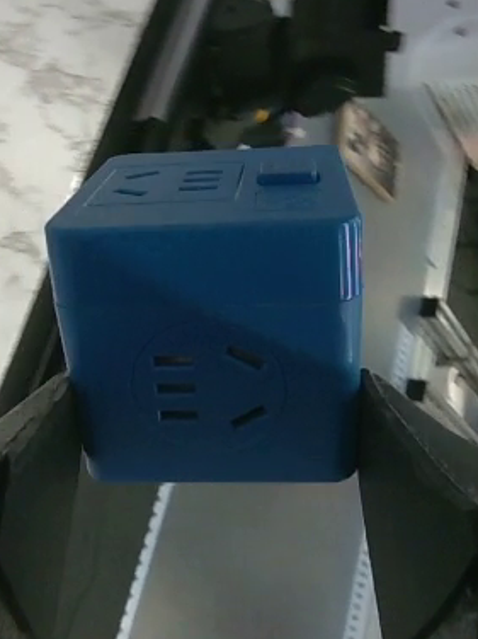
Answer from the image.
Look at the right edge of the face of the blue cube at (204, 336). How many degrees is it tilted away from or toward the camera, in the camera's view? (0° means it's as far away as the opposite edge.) toward by 4°
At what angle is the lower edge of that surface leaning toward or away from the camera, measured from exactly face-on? away by 25°
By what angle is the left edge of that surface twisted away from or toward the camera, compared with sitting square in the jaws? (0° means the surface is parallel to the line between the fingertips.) away by 2°
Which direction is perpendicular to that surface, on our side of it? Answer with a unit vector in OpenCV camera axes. [-0.02, 0.41, -0.91]
